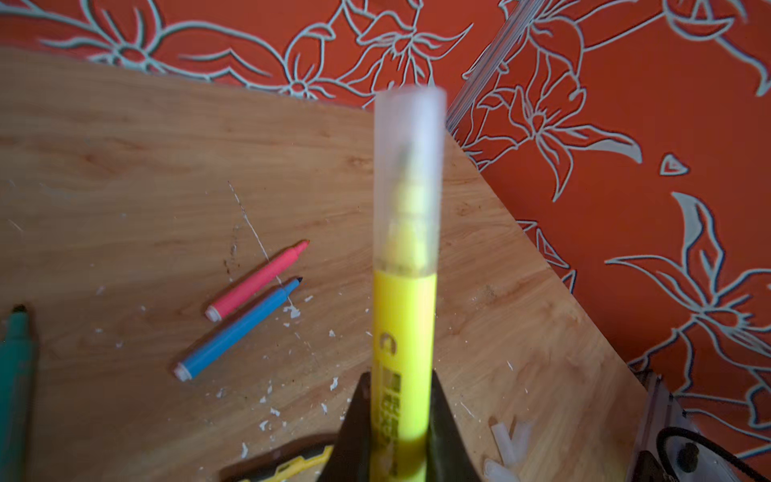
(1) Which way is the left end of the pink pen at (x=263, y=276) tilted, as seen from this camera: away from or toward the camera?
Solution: toward the camera
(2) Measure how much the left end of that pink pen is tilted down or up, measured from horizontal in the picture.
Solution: down by 38°
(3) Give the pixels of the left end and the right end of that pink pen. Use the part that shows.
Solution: (x=209, y=319) and (x=308, y=240)
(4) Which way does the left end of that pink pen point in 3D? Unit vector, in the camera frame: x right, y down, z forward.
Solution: [-0.49, 0.51, -0.71]
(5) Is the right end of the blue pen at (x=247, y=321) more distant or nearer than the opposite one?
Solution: more distant
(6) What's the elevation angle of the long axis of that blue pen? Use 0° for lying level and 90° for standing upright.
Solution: 1°
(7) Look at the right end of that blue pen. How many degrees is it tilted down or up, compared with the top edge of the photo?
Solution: up by 39°
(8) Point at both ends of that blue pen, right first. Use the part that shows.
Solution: (x=301, y=278) and (x=178, y=378)
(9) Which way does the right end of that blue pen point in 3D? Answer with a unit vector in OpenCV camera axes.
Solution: [0.51, -0.47, 0.72]
